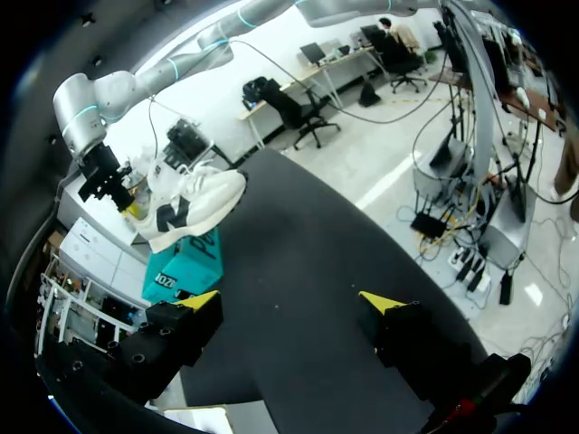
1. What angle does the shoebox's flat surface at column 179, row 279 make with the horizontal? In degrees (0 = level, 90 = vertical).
89°.
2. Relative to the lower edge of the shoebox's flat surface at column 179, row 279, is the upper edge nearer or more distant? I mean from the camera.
Nearer.
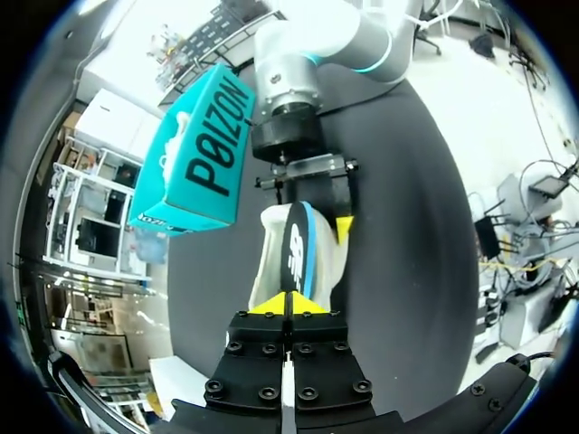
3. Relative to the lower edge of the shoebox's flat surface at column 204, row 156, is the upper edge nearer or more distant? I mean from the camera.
More distant.
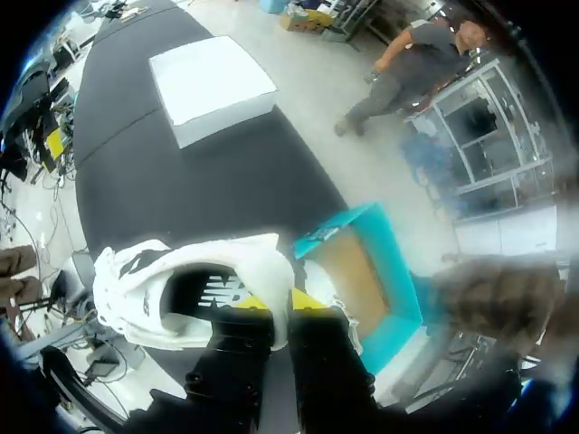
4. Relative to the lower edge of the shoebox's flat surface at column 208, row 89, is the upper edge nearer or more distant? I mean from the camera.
More distant.
